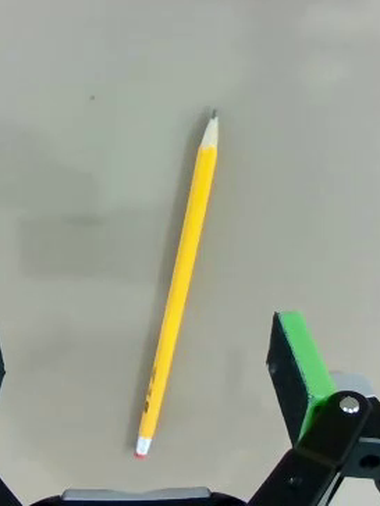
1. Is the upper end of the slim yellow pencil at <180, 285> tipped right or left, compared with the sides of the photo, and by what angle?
12° right
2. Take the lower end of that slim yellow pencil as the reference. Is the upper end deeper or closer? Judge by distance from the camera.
closer
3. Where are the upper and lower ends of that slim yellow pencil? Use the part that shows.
<214, 112> and <139, 457>
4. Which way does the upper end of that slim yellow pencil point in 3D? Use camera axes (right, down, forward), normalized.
(0.19, -0.90, -0.40)
